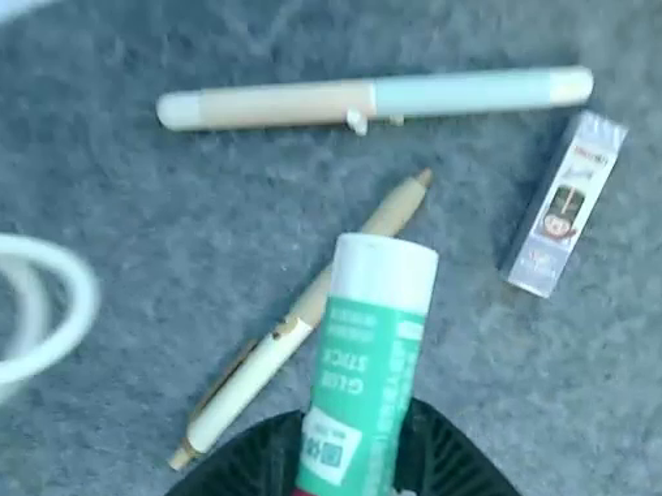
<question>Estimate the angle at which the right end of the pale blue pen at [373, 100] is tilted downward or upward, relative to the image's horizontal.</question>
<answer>upward by 4 degrees</answer>
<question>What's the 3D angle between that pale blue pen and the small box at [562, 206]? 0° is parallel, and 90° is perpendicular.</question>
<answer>64 degrees</answer>
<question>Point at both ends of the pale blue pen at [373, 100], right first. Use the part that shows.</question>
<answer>[591, 84] and [158, 114]</answer>
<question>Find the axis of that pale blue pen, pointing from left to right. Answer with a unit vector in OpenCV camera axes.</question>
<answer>(0.99, -0.07, -0.09)</answer>
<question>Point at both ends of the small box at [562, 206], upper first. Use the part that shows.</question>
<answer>[604, 117] and [524, 288]</answer>
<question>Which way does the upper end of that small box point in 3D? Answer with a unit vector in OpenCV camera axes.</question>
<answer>(0.38, -0.92, -0.09)</answer>
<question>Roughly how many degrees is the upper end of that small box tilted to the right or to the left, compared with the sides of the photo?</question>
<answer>to the right by 25 degrees</answer>
